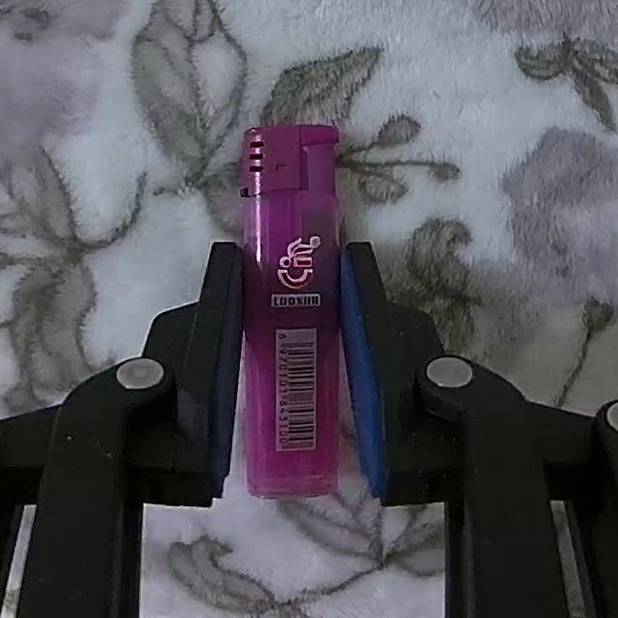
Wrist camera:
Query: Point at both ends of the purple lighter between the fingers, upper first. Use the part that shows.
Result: 288,125 and 290,497
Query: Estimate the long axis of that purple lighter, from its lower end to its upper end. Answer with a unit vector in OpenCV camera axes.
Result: [-0.01, -0.99, -0.12]
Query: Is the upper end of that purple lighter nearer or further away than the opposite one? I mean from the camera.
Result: Nearer.
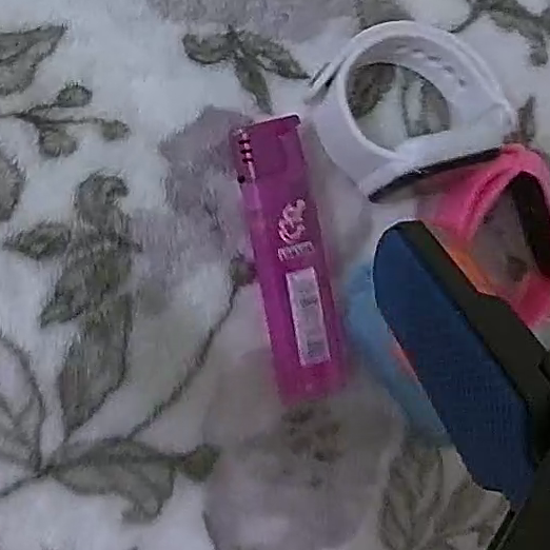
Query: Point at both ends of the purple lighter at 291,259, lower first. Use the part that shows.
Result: 317,398 and 261,121
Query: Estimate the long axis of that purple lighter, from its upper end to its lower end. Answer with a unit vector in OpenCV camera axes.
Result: [0.21, 0.96, 0.19]
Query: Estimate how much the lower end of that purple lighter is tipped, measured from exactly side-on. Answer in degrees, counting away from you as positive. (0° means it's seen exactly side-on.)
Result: 11
